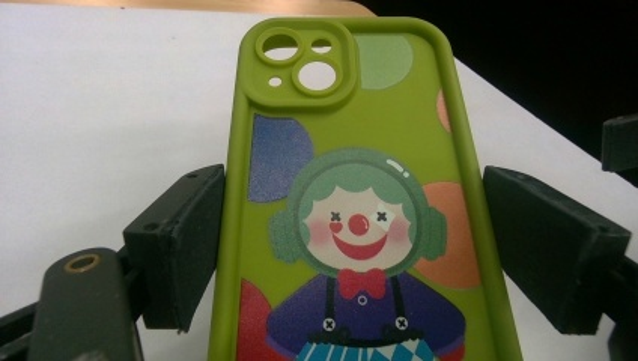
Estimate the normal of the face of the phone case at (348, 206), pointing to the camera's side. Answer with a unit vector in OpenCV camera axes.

[0.01, -0.39, -0.92]

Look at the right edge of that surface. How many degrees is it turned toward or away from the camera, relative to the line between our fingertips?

0 degrees

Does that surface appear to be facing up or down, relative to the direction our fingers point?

Up

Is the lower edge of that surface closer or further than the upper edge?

Closer

